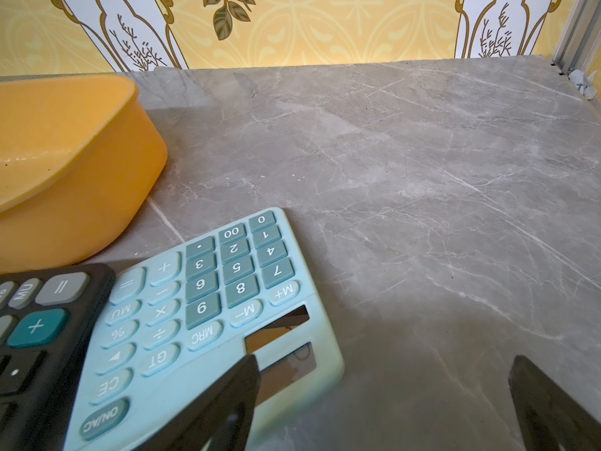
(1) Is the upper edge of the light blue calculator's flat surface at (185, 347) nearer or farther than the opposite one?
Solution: farther
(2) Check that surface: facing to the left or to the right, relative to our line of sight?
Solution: left
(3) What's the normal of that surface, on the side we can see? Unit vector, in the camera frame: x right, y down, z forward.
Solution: x=-0.25, y=-0.68, z=-0.69
